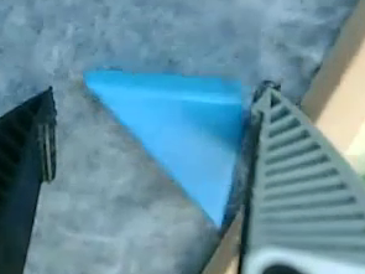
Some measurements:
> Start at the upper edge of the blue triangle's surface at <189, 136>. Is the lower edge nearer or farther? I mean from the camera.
Farther
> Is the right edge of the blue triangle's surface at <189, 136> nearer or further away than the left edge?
Further away
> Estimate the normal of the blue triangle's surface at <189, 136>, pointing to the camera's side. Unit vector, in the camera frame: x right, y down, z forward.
[0.13, 0.53, -0.83]
